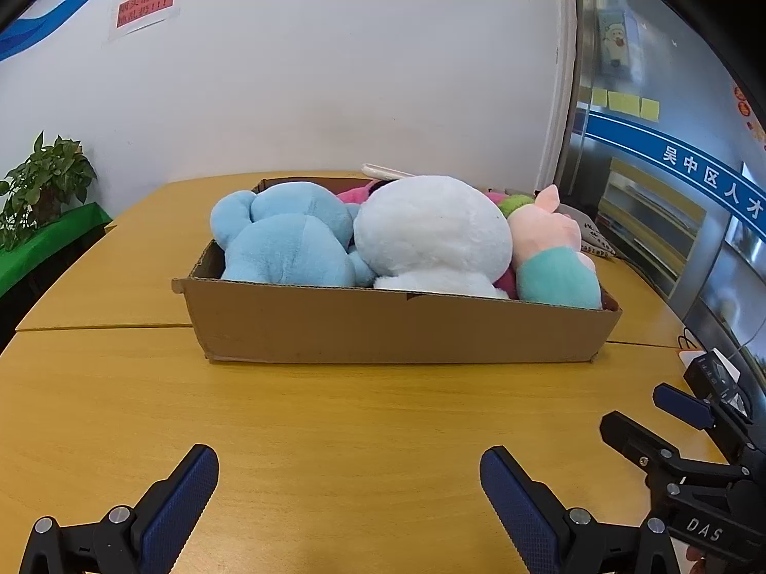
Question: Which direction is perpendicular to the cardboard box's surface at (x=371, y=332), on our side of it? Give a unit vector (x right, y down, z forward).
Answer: x=0.12, y=0.63, z=-0.77

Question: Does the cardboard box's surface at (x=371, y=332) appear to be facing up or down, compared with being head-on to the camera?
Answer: Down.

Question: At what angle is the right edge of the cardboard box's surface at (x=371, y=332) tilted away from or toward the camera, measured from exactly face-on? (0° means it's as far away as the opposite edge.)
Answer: Away by 7°.

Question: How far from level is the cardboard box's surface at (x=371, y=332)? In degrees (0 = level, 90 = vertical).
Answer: 84°.

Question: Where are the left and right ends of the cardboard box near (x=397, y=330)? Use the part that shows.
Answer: (x=169, y=327) and (x=621, y=342)

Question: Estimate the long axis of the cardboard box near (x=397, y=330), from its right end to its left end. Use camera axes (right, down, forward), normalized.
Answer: x=-0.98, y=-0.05, z=-0.19

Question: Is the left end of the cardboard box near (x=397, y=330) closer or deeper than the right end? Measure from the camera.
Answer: Closer.

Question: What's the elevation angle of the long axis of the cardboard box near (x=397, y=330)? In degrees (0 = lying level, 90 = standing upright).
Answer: 1°.

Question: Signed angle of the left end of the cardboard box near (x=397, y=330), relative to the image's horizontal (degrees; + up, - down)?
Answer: 2

